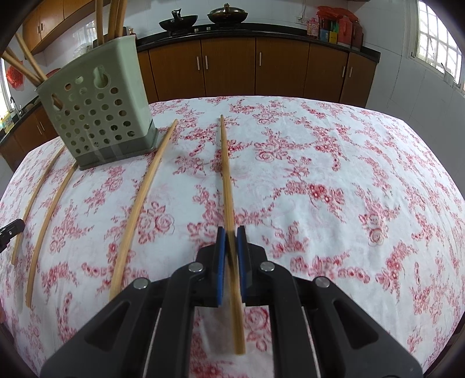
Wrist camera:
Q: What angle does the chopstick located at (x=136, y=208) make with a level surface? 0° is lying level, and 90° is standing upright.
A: 1 degree
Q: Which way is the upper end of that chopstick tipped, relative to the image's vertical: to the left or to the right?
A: right
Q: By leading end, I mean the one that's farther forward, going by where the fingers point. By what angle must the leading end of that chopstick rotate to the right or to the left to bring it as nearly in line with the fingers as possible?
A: turn it left by 3 degrees
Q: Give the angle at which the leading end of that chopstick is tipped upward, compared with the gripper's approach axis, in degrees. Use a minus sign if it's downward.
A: 37
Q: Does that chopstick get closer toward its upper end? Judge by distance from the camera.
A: no
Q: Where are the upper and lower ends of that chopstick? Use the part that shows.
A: (x=177, y=119) and (x=112, y=301)
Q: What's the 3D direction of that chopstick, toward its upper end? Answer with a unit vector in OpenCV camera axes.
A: [0.03, -0.78, 0.63]
